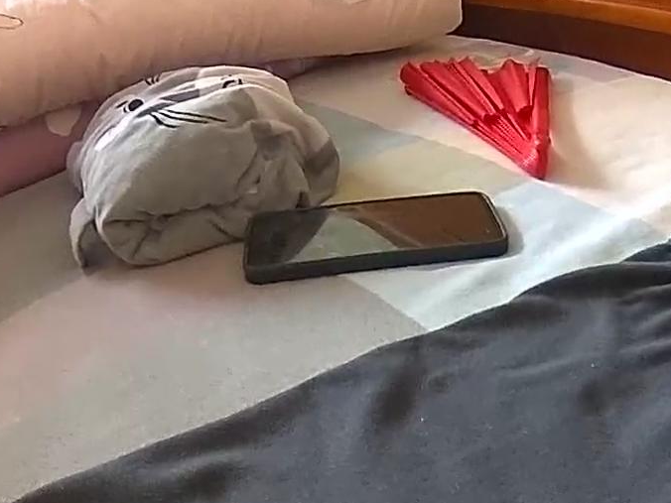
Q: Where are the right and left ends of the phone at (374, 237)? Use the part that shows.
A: (509, 222) and (240, 256)
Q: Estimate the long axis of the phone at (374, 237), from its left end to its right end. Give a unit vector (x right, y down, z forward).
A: [0.99, -0.12, 0.02]
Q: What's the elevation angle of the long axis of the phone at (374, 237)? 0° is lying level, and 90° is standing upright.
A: 3 deg
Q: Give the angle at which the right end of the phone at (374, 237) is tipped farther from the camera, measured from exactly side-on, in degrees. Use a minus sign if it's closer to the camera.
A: 4
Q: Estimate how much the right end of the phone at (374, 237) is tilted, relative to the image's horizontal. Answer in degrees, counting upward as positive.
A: 7
